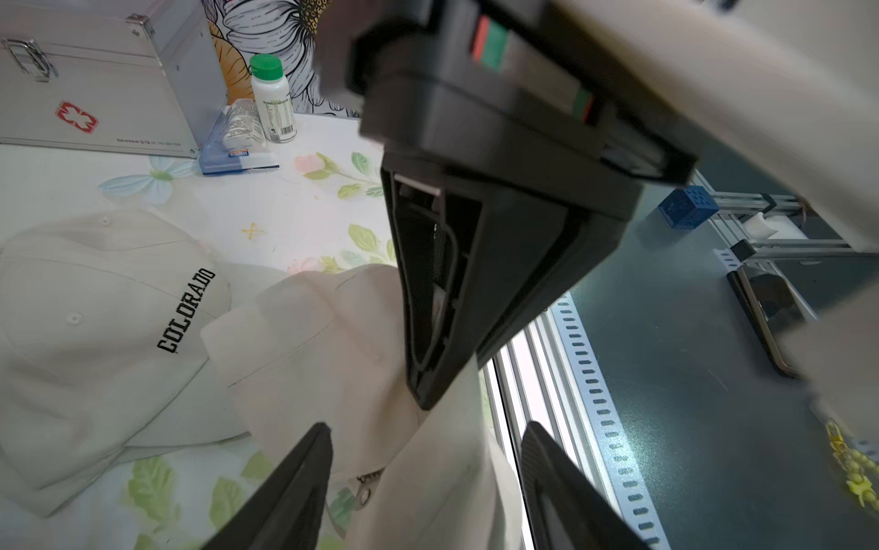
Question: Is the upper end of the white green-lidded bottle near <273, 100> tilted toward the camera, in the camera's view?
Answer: yes

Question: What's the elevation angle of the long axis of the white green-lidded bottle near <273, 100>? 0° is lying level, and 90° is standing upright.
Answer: 85 degrees

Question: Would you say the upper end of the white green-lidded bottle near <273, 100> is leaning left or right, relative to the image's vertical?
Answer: left

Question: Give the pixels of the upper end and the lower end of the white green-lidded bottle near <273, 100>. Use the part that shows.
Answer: <264, 54> and <280, 142>

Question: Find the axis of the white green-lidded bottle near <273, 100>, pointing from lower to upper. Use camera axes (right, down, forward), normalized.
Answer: x=0.22, y=-0.60, z=-0.77

